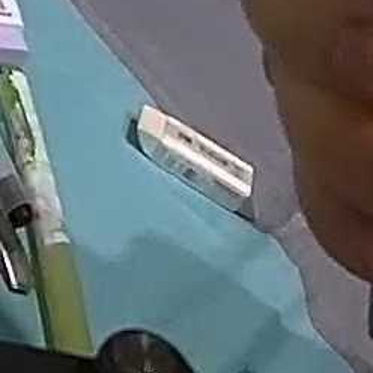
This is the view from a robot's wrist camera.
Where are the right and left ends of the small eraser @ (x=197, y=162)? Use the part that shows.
(x=264, y=206) and (x=129, y=118)
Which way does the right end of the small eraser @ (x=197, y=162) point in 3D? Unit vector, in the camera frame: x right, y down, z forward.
(0.82, 0.51, 0.26)
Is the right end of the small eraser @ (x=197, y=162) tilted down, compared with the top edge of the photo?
yes
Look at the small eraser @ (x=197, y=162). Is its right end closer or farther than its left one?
farther
